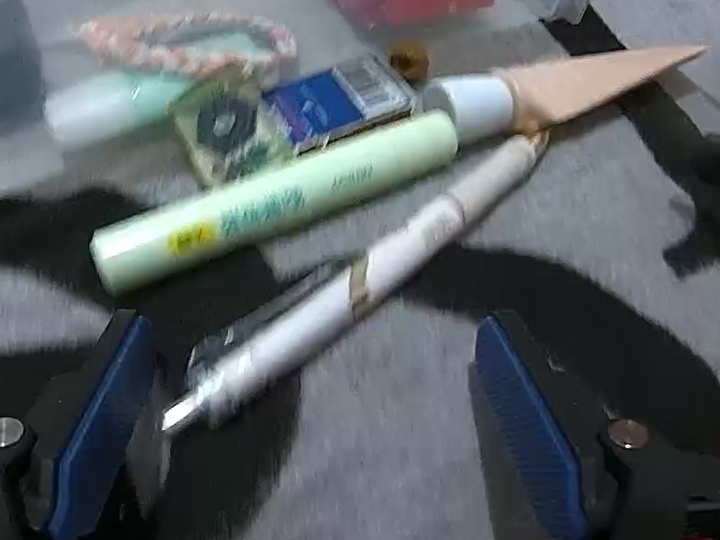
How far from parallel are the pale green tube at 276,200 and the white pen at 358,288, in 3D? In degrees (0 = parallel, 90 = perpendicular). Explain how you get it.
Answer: Ends: left 97,270; right 455,129
Axis, right to left (right, down, forward): x=-0.85, y=0.40, z=-0.35
Other ends: right 546,132; left 162,432
Other axis, left to right: x=0.72, y=-0.55, z=0.43
Result: 12°
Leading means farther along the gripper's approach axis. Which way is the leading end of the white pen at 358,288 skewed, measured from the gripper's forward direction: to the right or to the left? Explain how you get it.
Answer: Ends: right 546,132; left 162,432
Axis, left to right (right, down, forward): x=0.72, y=-0.55, z=0.43
Fingers: x=-0.08, y=-0.42, z=0.90
Result: Right
